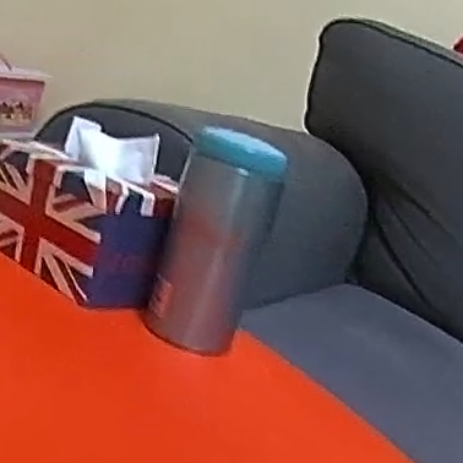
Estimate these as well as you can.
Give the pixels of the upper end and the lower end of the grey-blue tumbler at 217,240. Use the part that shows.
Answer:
248,135 and 183,347
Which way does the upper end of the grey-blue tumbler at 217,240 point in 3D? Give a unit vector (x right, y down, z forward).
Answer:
(0.31, -0.93, -0.21)
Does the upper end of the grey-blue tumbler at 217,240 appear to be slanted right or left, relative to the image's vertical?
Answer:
right
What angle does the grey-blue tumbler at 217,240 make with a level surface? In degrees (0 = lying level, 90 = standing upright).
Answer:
89 degrees
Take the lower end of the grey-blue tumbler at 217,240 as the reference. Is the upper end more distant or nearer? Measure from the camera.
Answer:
nearer
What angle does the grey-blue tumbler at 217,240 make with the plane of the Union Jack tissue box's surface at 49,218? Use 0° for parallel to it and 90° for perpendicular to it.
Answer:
0 degrees
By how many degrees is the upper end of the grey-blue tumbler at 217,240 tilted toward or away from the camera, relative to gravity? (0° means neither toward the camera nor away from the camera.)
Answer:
1 degree toward the camera
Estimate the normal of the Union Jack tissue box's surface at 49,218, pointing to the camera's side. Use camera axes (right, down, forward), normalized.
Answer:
(-0.69, -0.06, -0.73)
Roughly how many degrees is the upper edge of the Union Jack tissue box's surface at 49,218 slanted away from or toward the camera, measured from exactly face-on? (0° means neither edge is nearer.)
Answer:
1 degree away from the camera
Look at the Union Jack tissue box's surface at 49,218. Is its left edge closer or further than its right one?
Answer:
further
